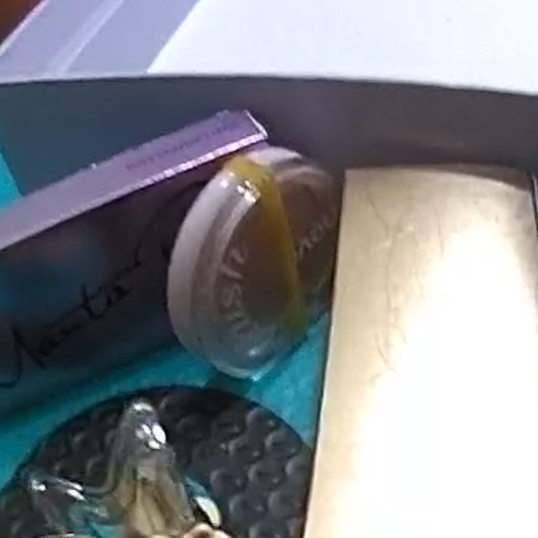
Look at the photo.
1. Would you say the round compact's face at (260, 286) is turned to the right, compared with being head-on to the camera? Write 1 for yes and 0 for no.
1
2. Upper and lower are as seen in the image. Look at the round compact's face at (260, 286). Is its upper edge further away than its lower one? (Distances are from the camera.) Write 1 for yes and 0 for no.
0
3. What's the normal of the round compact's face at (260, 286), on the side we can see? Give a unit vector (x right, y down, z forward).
x=0.65, y=0.37, z=-0.66
